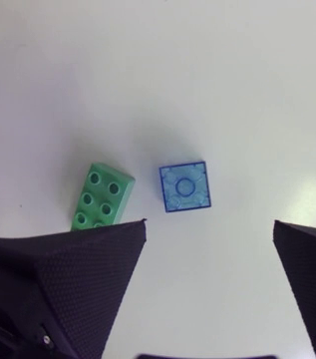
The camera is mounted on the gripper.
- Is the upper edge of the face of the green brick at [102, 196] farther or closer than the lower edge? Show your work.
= Normal (right, down, forward): [-0.12, 0.10, -0.99]
Result: Closer.
